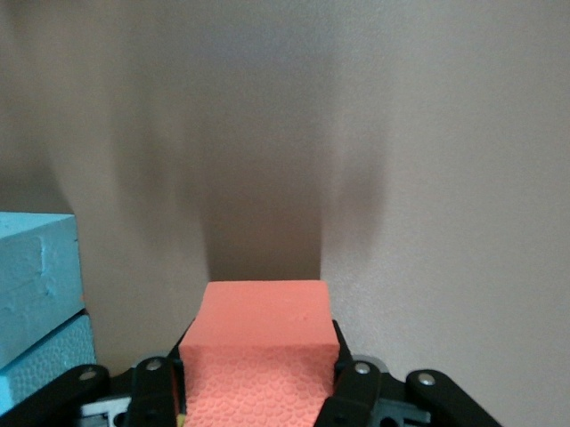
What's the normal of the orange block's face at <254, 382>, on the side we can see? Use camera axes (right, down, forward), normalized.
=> x=0.05, y=0.18, z=-0.98
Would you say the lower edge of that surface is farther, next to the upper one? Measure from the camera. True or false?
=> true
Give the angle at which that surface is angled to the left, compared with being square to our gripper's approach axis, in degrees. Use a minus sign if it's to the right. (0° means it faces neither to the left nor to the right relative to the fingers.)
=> -3
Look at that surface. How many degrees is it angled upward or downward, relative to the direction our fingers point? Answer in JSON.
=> {"direction": "down", "degrees": 6}
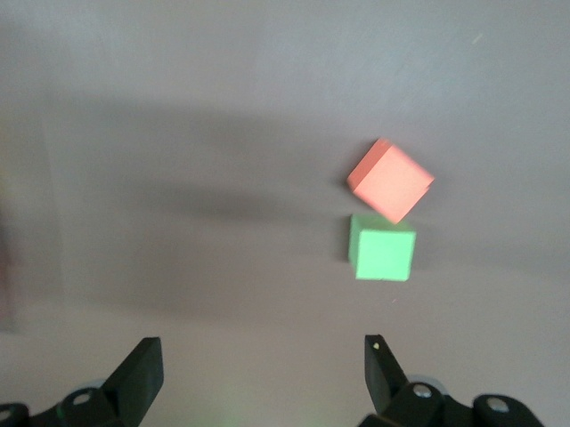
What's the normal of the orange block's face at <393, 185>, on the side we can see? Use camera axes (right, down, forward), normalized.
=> x=-0.03, y=0.32, z=-0.95
